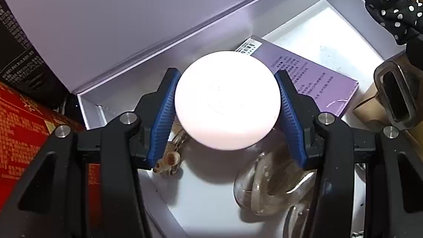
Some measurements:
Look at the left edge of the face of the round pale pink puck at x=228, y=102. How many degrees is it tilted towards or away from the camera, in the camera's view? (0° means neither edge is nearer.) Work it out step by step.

Normal (right, down, forward): (-0.07, -0.22, -0.97)
Result: 0°.

